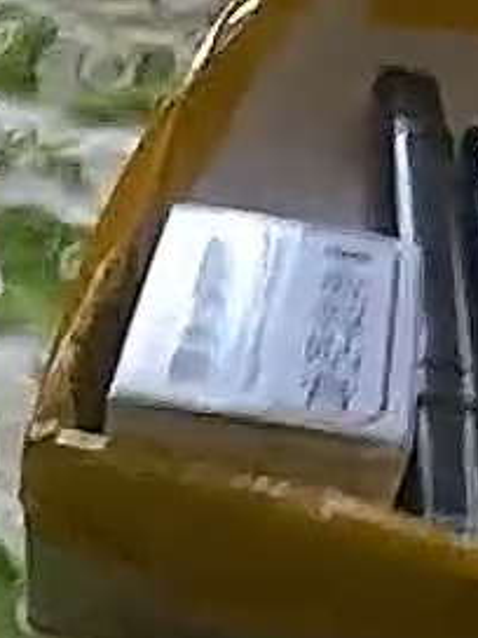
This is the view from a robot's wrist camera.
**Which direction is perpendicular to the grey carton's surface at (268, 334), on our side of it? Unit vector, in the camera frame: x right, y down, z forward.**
(0.13, -0.80, -0.58)

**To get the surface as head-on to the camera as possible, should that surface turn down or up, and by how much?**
Turn it 54 degrees down.

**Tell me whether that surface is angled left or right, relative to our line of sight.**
Right.

